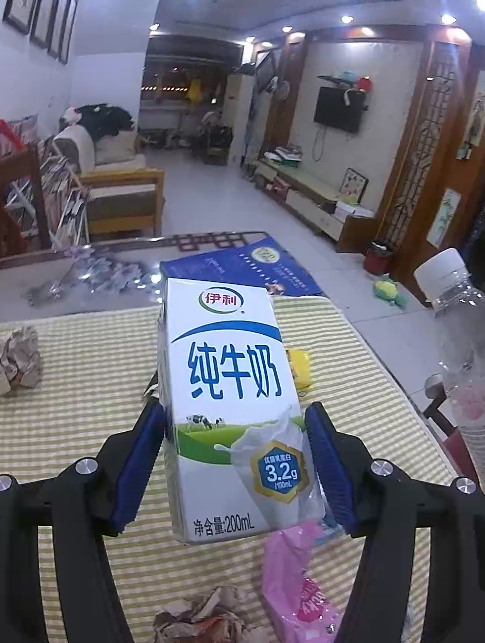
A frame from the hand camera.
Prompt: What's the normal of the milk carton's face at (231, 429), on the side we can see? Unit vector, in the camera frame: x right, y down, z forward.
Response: [0.34, -0.54, -0.77]

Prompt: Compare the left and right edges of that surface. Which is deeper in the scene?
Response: right

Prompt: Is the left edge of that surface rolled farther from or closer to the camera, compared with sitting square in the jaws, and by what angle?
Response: 18 deg closer

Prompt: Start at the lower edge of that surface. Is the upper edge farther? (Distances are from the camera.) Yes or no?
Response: yes

